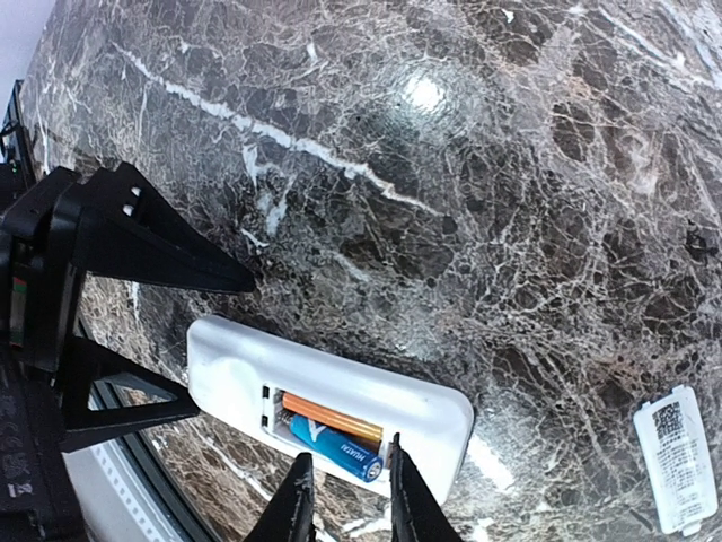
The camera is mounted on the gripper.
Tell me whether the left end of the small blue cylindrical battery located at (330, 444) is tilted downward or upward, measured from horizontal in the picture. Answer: Up
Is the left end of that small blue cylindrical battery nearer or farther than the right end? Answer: Farther
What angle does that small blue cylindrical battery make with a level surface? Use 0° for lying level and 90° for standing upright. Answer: 11°
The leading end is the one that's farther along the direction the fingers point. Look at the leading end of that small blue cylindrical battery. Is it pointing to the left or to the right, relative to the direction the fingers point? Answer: Left
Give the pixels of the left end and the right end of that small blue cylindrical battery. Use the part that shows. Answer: (281, 414) and (380, 473)
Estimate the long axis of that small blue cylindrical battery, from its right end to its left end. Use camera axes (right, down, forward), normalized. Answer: (-0.79, -0.21, 0.58)
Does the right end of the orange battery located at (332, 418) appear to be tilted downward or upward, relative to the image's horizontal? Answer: Down
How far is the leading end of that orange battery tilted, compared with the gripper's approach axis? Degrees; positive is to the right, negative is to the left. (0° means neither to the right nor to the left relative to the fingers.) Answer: -61
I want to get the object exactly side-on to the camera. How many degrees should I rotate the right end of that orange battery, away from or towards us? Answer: Turn it away from us by 26°
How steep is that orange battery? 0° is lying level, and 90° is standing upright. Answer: 2°
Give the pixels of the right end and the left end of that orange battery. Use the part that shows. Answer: (382, 435) and (281, 399)
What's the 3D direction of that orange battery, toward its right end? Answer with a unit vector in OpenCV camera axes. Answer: (0.88, 0.14, -0.45)
